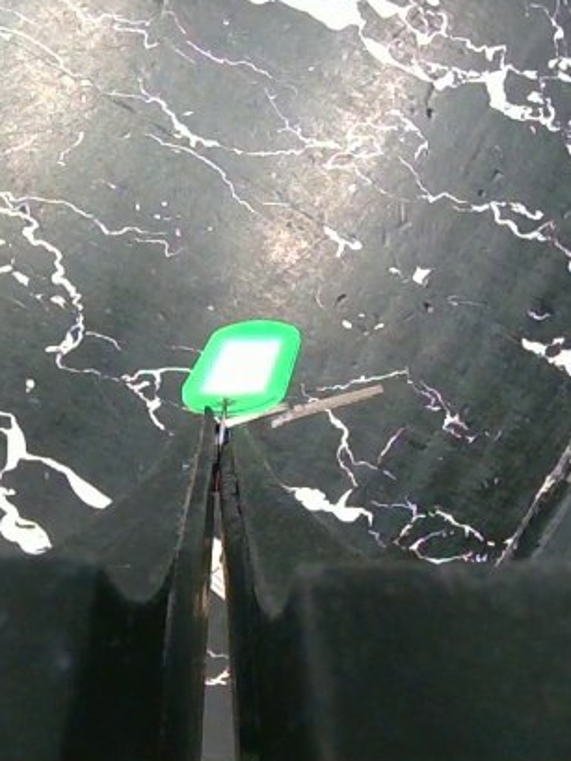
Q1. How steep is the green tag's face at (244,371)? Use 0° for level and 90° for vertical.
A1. 56°.

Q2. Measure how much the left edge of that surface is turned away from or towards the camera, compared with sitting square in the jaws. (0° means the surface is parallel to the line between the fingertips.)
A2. 0°.

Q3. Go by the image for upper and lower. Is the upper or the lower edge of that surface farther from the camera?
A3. Upper.

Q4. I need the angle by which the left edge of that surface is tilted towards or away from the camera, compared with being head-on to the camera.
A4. Towards by 1°.

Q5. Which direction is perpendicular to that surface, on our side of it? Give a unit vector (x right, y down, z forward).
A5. x=0.05, y=-0.65, z=-0.75

